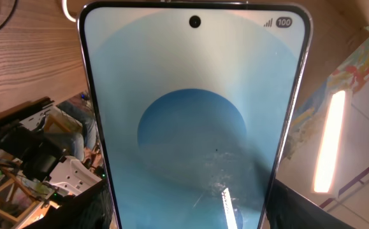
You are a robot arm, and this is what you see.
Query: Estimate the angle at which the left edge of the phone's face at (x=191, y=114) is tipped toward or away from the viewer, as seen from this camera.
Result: Away by 1°
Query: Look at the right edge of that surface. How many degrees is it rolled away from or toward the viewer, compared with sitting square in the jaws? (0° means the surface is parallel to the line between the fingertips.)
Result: 0°
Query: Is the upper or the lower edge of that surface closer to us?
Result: Upper
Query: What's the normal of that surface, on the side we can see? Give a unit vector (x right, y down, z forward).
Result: x=-0.04, y=0.41, z=-0.91
